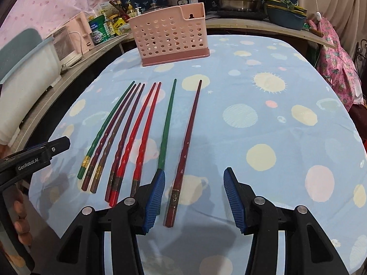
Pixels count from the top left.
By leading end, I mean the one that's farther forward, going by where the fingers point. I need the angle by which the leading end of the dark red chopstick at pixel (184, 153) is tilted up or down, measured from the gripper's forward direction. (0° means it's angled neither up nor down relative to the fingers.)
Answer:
38 deg up.
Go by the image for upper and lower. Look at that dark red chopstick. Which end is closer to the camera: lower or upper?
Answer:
Lower.
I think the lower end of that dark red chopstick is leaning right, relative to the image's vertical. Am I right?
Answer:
No.
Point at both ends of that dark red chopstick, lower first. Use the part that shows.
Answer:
(168, 227) and (200, 79)
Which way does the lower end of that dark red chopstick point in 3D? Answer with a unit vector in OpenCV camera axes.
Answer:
(-0.19, 0.80, -0.57)
